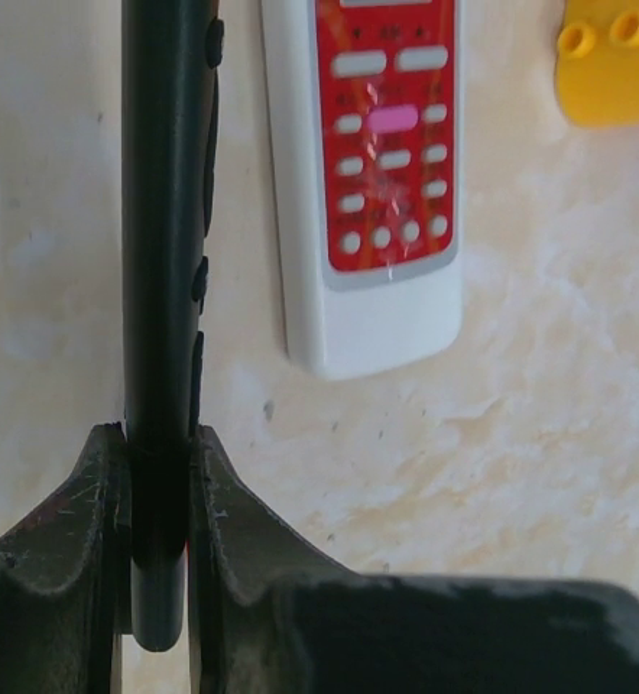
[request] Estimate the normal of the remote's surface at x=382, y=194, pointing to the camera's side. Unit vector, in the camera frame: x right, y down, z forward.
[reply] x=0.53, y=0.26, z=-0.81
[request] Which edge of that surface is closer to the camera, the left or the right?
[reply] the left edge
